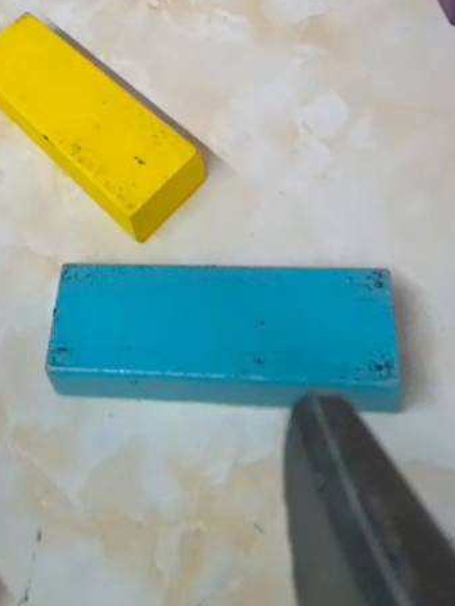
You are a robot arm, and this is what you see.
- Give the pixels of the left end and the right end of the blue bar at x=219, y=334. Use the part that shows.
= x=48, y=338 and x=397, y=330
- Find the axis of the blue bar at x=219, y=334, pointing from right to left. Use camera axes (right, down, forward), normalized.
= (-0.99, 0.05, 0.11)
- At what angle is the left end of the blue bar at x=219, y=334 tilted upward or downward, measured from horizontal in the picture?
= 1° down.
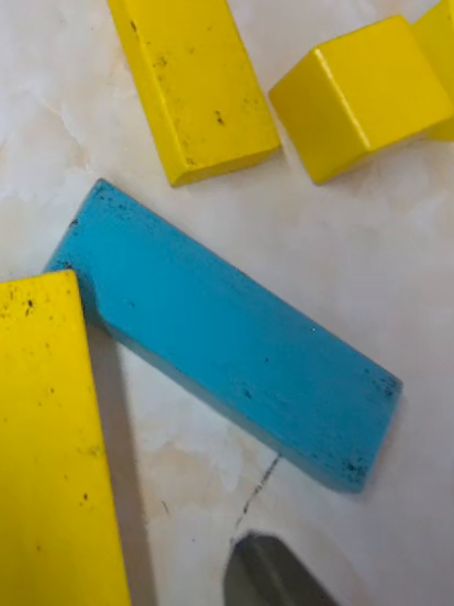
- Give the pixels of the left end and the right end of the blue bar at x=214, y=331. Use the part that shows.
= x=70, y=223 and x=383, y=458
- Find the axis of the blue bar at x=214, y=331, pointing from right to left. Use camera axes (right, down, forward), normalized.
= (-0.80, -0.56, -0.23)
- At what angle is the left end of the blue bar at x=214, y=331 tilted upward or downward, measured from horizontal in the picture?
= 37° up.
